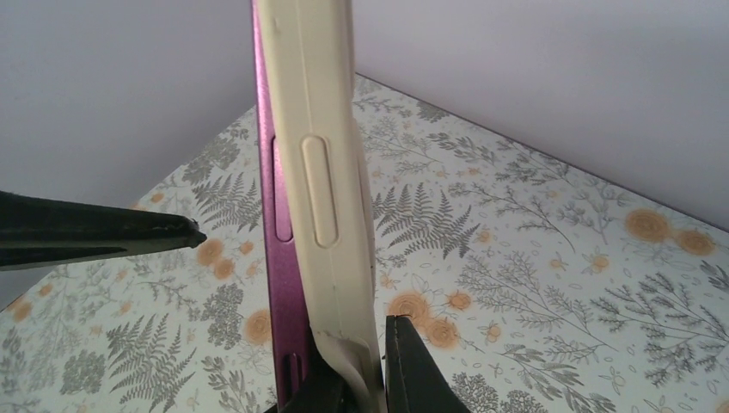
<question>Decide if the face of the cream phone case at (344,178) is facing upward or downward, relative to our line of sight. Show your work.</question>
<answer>Normal (right, down, forward): (0.19, 0.30, -0.93)
Result: down</answer>
